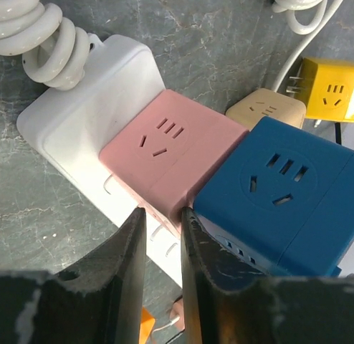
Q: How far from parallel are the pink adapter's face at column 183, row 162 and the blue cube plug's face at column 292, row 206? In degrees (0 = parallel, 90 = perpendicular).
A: 2 degrees
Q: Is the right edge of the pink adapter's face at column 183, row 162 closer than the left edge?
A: Yes
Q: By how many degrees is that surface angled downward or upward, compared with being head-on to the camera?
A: 33 degrees upward
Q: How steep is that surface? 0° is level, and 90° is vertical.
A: 89 degrees
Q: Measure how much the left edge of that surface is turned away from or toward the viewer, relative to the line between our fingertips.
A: 18 degrees away from the viewer
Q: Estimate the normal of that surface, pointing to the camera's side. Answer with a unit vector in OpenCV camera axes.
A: [-0.27, -0.49, -0.82]
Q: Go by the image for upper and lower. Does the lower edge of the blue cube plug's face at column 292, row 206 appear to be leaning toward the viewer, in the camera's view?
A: Yes
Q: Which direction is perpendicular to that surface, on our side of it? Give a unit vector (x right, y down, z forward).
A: [-0.25, -0.51, -0.82]
